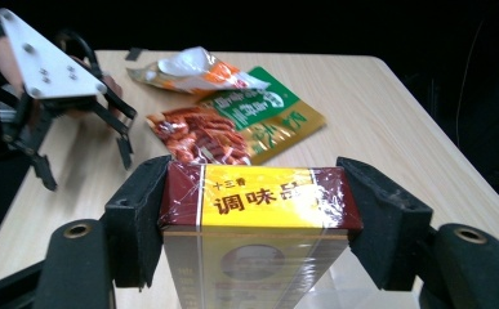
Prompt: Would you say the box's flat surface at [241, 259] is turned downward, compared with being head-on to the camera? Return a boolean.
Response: True

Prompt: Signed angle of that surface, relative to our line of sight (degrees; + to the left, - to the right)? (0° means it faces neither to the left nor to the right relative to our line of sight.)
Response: -6

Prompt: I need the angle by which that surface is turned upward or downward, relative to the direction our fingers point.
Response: Down by 29°

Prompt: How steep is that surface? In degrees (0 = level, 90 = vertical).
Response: 89°

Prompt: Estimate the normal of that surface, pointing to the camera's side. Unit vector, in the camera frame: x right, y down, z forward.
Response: (0.07, 0.73, -0.68)

